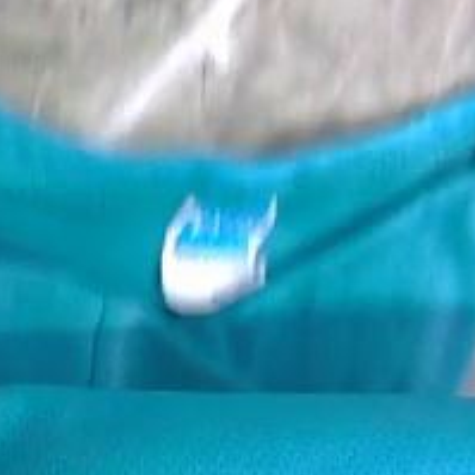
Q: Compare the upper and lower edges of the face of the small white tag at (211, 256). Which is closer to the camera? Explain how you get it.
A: Normal (right, down, forward): (0.66, 0.16, -0.73)
Result: The upper edge
